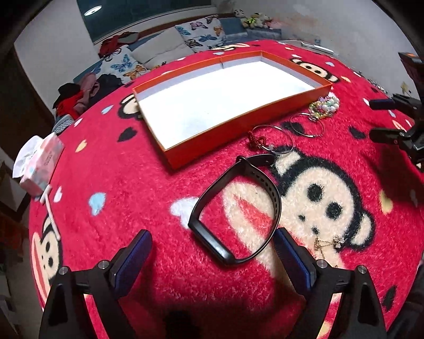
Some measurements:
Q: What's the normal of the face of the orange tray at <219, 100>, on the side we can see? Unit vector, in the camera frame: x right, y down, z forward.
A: x=-0.11, y=-0.55, z=-0.83
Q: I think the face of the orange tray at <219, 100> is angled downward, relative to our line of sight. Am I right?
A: no
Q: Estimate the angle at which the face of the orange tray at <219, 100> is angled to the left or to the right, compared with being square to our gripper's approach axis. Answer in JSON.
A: {"direction": "left", "degrees": 10}
